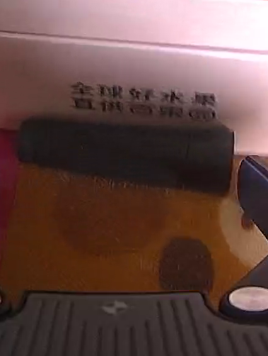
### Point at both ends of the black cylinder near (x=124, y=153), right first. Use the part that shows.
(x=234, y=162) and (x=15, y=140)

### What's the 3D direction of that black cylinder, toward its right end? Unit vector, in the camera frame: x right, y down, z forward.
x=0.98, y=0.11, z=-0.16

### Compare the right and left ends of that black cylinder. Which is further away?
left

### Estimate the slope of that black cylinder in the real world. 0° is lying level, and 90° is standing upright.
5°

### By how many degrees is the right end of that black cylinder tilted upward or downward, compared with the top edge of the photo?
6° down

